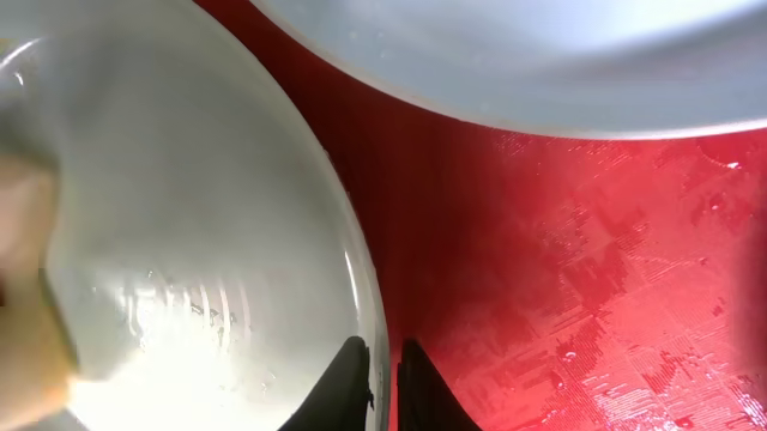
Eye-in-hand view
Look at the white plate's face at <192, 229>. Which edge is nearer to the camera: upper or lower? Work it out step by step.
Normal (right, down, forward): x=-0.27, y=0.23, z=-0.93
Result: The upper edge.

